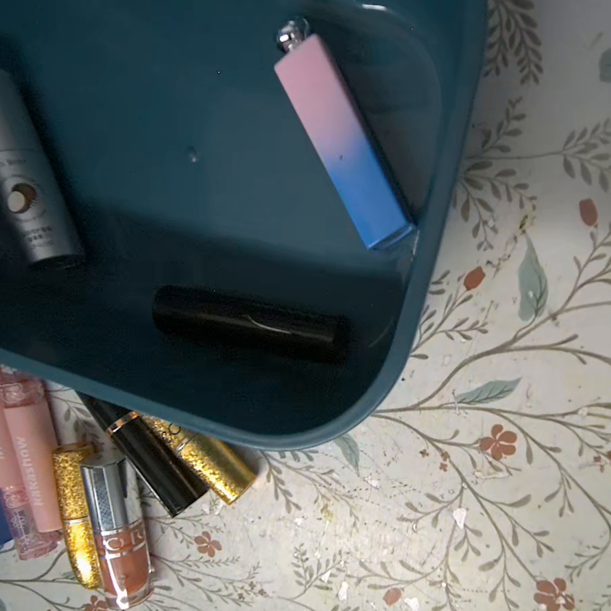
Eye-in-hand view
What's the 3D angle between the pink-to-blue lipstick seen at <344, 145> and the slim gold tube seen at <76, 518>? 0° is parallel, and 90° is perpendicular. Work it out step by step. Ends: lower <392, 244>; upper <285, 24>
Axis, upper to lower (right, down, forward): [0.48, 0.87, -0.09]
Other ends: upper <63, 445>; lower <90, 592>
Other axis, lower to upper: [-0.06, -1.00, 0.02]
Result: 25°.
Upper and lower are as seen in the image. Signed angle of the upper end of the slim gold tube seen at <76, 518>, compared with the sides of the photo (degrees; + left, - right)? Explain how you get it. Ends: upper <63, 445>; lower <90, 592>
Result: 10
